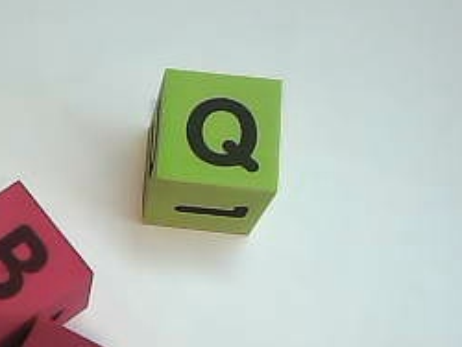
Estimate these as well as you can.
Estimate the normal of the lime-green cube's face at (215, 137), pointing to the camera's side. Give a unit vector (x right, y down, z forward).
x=0.20, y=-0.41, z=-0.89

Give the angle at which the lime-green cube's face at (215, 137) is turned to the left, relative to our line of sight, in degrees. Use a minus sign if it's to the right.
-12

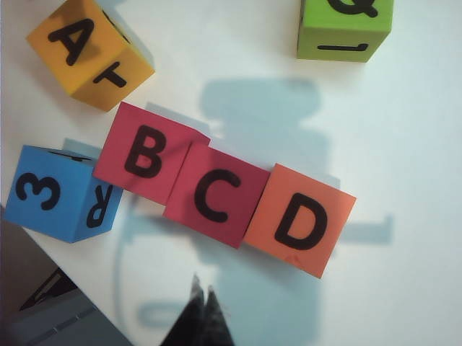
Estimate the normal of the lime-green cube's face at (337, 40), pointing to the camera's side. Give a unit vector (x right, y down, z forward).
x=-0.10, y=0.99, z=-0.01

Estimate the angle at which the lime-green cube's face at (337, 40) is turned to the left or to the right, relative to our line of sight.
Left by 6 degrees

